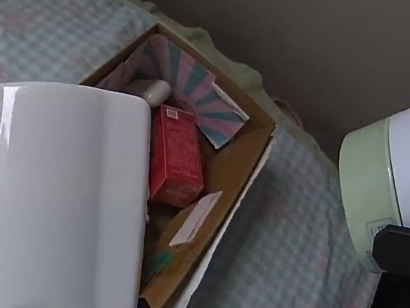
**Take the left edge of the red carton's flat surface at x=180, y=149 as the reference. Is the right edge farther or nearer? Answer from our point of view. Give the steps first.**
Normal (right, down, forward): [0.47, -0.63, -0.62]
Result: farther

